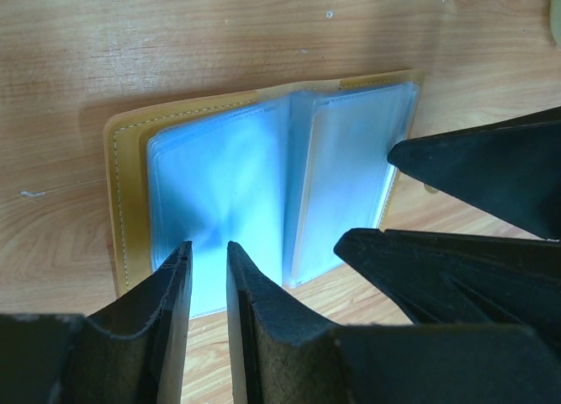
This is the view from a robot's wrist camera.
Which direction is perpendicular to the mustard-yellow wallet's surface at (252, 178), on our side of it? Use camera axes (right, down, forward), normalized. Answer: (0.58, 0.42, -0.70)
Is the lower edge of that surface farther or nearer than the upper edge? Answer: Farther.
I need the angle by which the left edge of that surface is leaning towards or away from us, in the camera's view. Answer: 35° towards.
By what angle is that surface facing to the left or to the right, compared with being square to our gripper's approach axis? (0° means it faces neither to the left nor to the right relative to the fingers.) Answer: 28° right.
